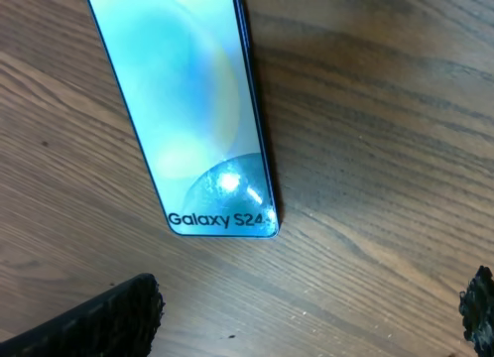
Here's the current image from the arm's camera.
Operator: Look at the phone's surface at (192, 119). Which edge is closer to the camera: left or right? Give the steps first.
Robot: Normal (right, down, forward): [-0.33, 0.45, -0.83]
Result: right
